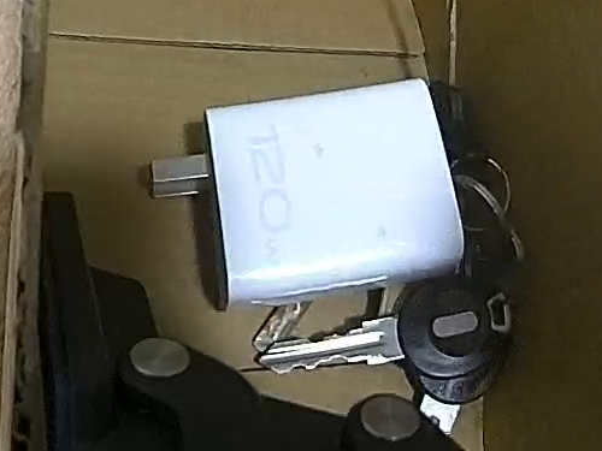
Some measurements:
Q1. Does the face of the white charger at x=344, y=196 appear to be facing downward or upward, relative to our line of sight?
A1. Up.

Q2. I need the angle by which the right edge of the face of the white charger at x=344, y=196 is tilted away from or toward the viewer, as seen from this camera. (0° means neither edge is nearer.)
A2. 13° away.

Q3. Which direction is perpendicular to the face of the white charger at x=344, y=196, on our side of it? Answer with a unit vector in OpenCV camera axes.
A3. x=0.16, y=-0.23, z=-0.96

